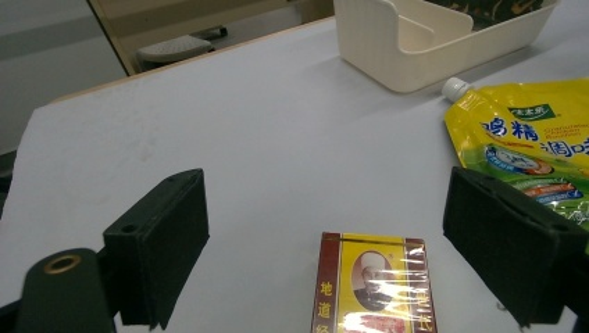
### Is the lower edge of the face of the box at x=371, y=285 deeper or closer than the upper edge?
closer

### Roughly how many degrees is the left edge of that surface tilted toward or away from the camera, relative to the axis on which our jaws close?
5° away from the camera

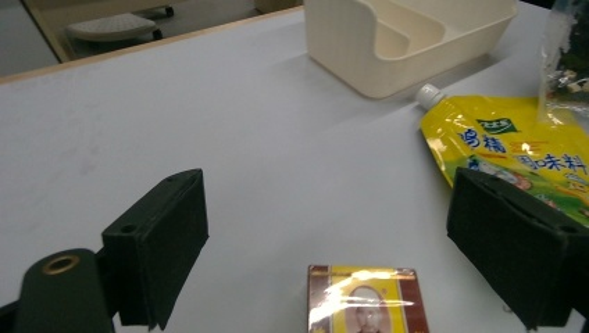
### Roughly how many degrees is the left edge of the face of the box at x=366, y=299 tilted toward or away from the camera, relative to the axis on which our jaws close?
2° toward the camera

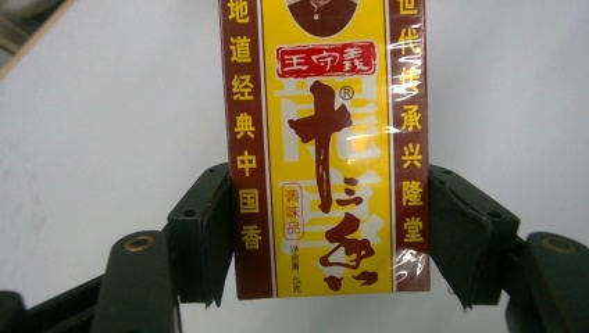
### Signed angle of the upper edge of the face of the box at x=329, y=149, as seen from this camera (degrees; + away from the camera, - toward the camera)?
-3

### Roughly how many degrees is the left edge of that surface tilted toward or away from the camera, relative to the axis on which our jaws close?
0°

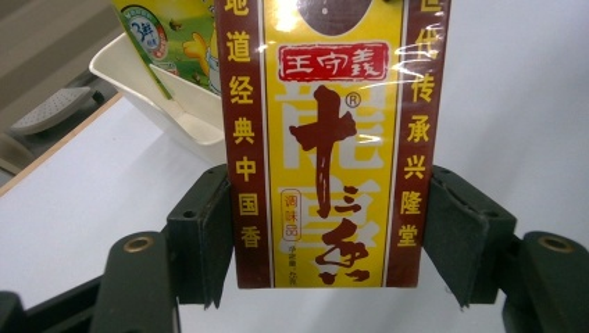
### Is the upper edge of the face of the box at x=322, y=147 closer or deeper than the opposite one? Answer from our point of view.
closer

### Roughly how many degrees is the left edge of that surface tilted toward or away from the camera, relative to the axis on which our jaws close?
0°

